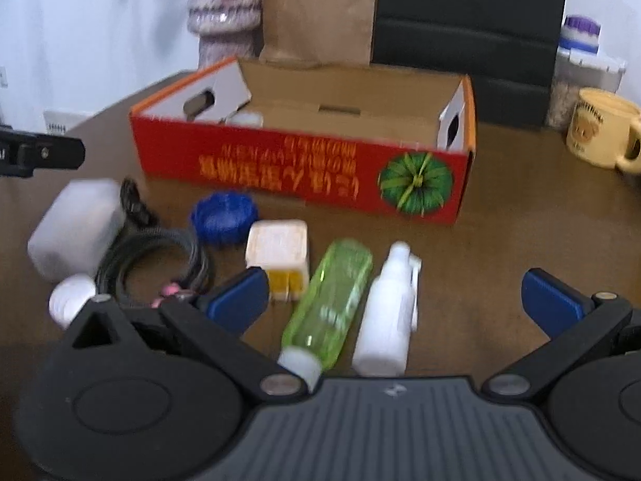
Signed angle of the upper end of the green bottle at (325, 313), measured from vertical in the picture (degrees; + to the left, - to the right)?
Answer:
-24
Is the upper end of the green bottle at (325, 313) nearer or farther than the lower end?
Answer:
farther
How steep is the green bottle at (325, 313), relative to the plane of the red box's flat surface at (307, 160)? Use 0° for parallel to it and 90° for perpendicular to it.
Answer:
86°
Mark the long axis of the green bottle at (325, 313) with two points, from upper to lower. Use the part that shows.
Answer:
(356, 241) and (294, 384)
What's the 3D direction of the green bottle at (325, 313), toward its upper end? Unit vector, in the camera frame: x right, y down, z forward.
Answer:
(0.36, -0.64, 0.68)
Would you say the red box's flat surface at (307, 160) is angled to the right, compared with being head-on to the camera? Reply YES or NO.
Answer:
NO
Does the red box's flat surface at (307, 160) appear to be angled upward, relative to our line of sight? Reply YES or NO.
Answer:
NO
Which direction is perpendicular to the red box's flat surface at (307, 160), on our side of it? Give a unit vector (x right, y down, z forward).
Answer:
(-0.29, 0.66, -0.69)
